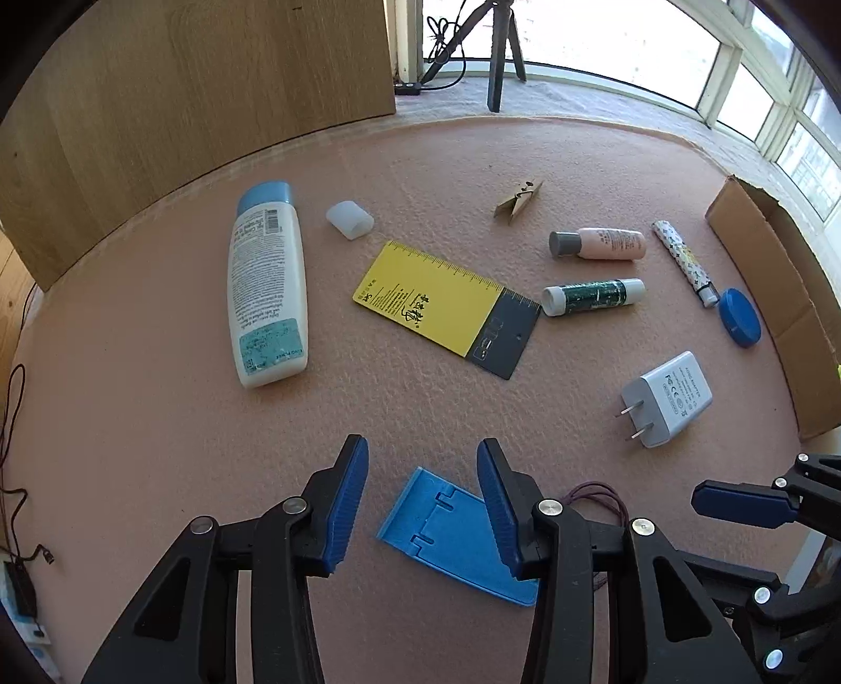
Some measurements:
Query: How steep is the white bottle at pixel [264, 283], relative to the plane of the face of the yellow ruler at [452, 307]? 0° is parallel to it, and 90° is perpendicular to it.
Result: 5°
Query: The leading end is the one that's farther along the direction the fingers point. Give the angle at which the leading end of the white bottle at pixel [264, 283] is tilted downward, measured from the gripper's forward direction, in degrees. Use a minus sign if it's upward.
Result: -55
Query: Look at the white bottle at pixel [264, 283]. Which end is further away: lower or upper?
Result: Upper
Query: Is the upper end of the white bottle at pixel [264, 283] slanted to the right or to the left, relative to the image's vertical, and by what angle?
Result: Left by 2°
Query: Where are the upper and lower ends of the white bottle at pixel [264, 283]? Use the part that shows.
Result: [265, 181] and [274, 384]
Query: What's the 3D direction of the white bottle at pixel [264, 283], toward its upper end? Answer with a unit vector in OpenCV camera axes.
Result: x=-0.29, y=-0.89, z=0.37
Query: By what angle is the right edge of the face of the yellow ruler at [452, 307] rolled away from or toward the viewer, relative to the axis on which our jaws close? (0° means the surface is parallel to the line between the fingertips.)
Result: Toward by 1°
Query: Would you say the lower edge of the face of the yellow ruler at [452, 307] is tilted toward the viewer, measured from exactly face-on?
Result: Yes
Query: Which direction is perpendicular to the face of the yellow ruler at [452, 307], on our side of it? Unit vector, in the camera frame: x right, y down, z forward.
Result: x=0.00, y=-0.46, z=-0.89
